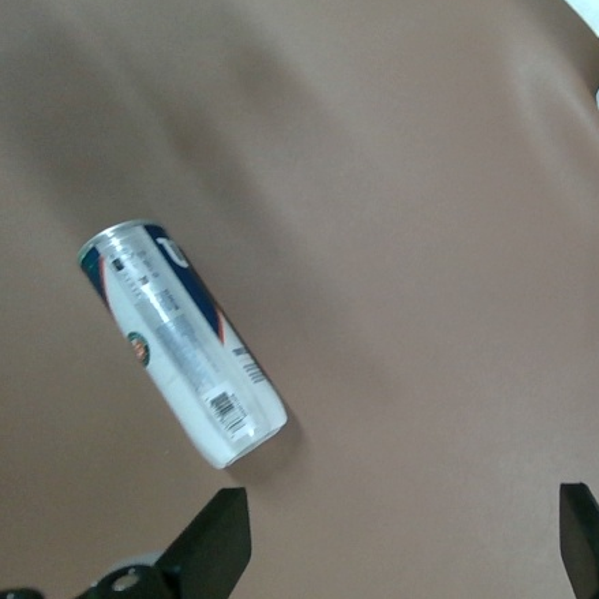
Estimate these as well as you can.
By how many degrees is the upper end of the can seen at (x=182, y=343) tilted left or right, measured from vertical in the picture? left by 32°
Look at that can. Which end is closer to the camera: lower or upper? lower
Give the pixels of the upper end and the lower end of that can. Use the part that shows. (x=109, y=228) and (x=250, y=450)
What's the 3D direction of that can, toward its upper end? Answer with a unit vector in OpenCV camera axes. (-0.53, -0.81, 0.25)
